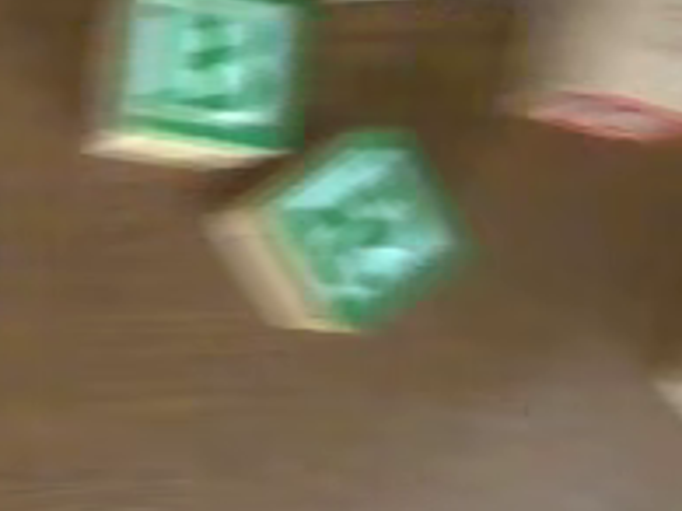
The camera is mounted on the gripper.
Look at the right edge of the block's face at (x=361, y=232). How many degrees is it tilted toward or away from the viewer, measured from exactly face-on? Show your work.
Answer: Normal (right, down, forward): [0.35, -0.03, -0.94]
Result: Away from the viewer by 22°
